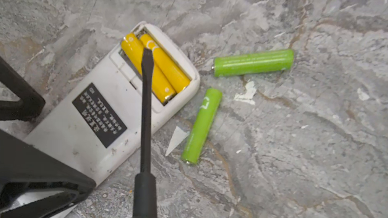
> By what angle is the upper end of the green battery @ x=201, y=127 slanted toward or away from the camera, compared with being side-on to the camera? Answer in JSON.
{"direction": "away", "degrees": 23}
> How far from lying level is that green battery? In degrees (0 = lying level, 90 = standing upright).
5°
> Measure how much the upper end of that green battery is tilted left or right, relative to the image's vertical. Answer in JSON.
{"direction": "right", "degrees": 21}
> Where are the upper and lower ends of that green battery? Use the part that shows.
x=216, y=89 and x=188, y=162
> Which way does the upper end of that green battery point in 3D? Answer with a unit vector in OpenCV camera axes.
(0.34, -0.84, 0.42)
